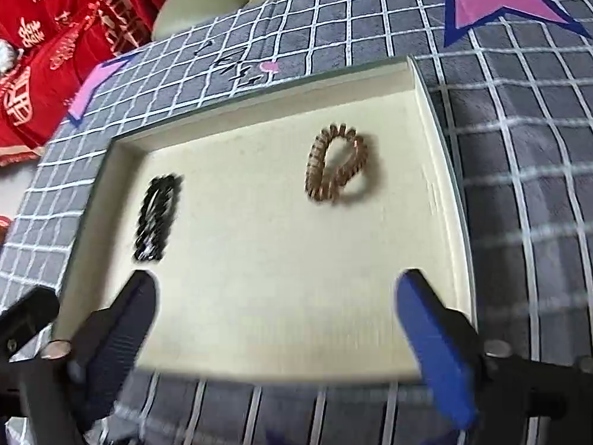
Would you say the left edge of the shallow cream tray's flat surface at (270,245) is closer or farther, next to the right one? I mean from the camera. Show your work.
Normal (right, down, forward): (-0.33, -0.44, -0.83)
Result: farther

